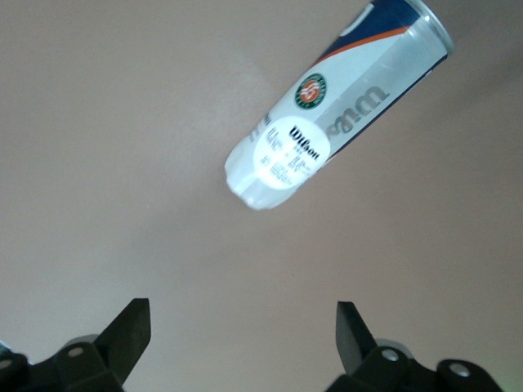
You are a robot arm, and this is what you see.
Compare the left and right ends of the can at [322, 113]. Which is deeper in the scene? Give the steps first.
Ends: right [429, 8]; left [237, 196]
Axis, left to right (right, down, forward): x=0.65, y=-0.61, z=-0.45
Result: the left end
